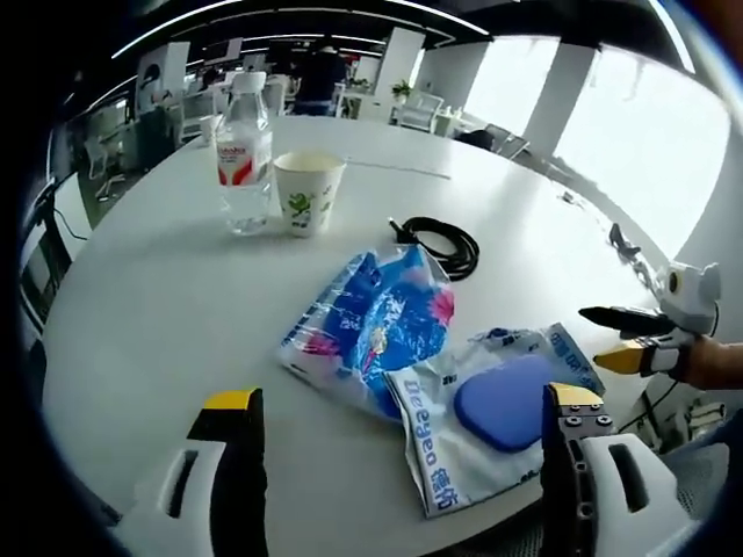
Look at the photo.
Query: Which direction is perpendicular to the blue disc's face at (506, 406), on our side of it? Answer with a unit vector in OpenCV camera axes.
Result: x=0.16, y=-0.72, z=-0.68
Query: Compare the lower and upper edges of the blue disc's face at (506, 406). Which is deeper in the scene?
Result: Upper
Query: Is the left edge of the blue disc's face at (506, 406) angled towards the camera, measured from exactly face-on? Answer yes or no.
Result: Yes
